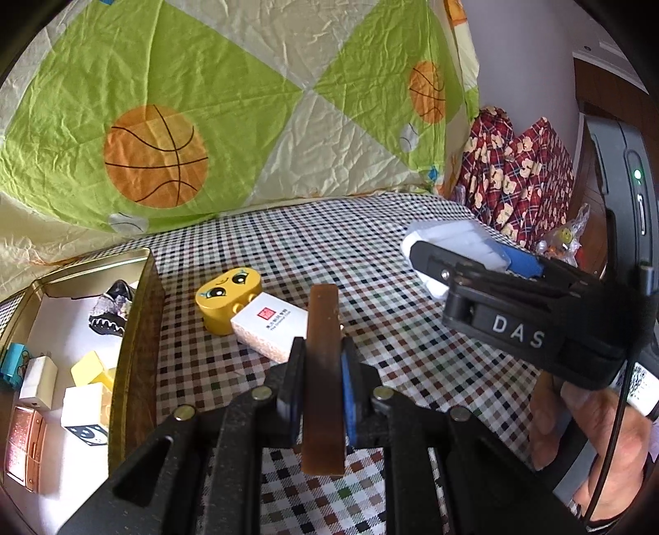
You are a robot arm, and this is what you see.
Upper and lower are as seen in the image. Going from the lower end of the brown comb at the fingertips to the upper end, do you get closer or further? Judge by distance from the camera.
Further.
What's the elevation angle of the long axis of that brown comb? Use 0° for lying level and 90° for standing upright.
7°.
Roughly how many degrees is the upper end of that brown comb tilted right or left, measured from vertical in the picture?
Left by 1°.
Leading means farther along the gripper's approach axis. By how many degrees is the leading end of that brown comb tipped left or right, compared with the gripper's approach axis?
0°.
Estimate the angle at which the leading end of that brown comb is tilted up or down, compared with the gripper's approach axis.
Up by 28°.
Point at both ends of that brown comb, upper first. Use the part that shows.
(x=321, y=284) and (x=323, y=475)
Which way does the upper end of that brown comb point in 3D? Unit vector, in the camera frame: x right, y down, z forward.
(-0.03, -0.65, 0.76)
